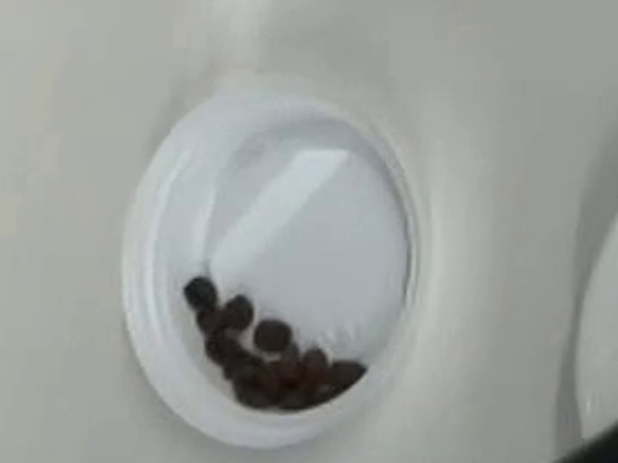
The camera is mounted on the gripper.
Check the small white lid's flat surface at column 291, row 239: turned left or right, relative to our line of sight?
left

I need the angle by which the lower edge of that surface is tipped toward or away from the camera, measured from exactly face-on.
toward the camera by 4 degrees

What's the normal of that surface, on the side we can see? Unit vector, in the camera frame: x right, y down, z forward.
[-0.58, -0.05, -0.81]

